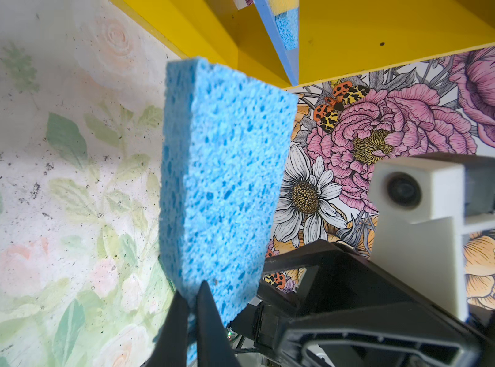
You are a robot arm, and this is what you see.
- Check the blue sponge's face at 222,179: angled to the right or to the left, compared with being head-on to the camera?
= Right
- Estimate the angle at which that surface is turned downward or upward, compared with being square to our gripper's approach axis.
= 8° up
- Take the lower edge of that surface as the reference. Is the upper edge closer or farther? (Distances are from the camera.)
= Closer
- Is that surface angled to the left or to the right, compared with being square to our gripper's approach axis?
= Right
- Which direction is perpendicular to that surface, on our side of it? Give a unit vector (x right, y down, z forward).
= x=0.79, y=0.27, z=-0.56
